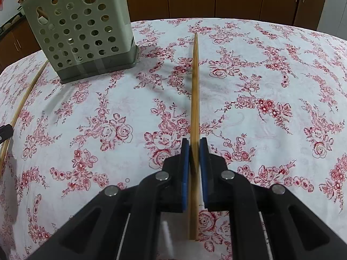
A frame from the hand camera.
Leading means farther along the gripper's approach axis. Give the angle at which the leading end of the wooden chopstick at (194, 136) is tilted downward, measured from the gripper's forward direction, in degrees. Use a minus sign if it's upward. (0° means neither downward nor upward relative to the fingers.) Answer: -33
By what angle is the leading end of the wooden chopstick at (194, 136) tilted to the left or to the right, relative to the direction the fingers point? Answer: To the right by 1°
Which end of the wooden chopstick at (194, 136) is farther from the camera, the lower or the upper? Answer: The upper end
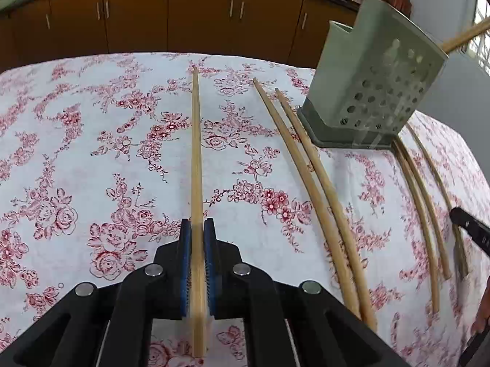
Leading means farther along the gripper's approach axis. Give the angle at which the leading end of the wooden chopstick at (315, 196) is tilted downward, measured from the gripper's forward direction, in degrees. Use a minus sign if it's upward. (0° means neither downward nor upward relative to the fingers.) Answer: -37
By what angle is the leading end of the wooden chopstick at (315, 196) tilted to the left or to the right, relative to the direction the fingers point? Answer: To the left by 9°
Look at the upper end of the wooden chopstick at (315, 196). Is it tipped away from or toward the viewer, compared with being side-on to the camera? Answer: Away from the viewer
